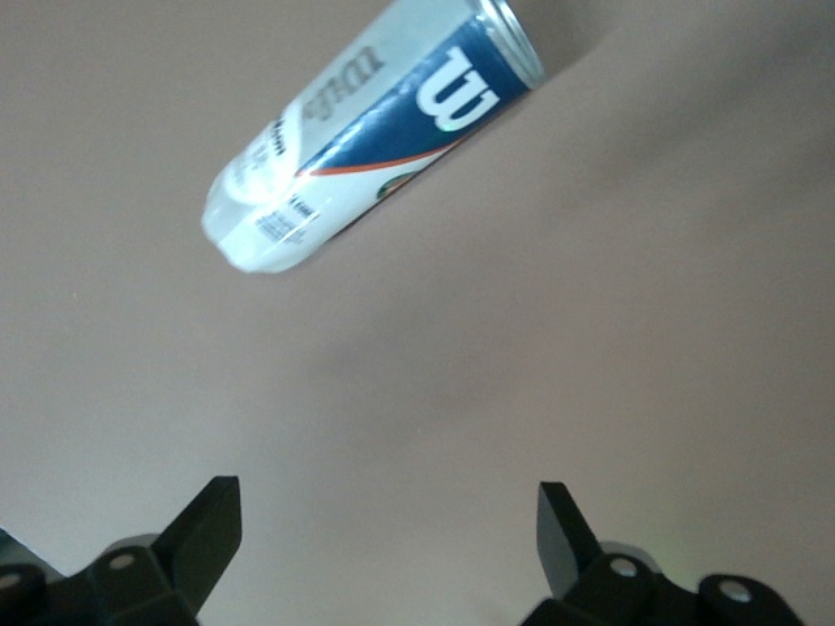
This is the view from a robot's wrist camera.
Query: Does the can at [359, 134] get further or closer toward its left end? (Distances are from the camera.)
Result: further
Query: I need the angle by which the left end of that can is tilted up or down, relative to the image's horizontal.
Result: 40 degrees down
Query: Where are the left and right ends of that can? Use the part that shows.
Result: [220, 251] and [512, 7]
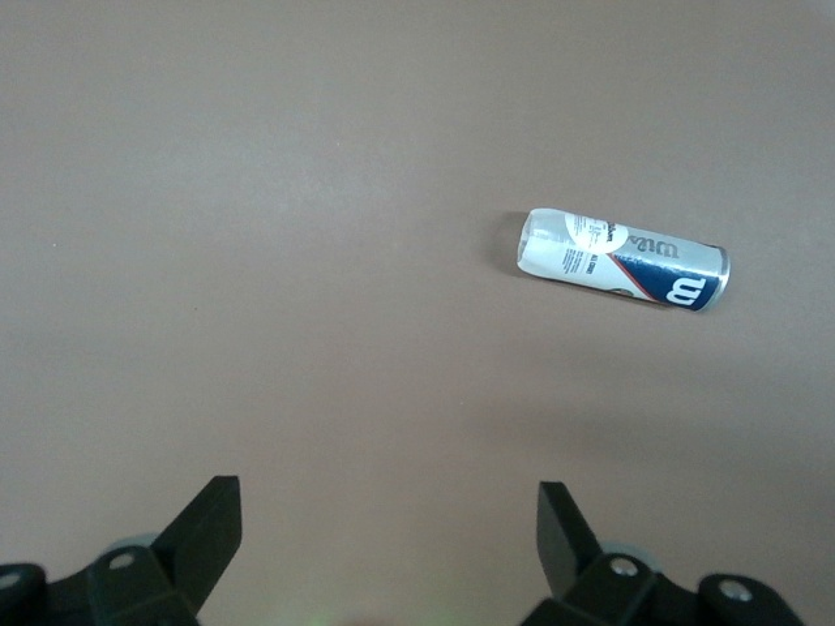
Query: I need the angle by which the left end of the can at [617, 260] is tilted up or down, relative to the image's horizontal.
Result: 14 degrees up
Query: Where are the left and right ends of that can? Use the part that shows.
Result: [520, 236] and [725, 286]
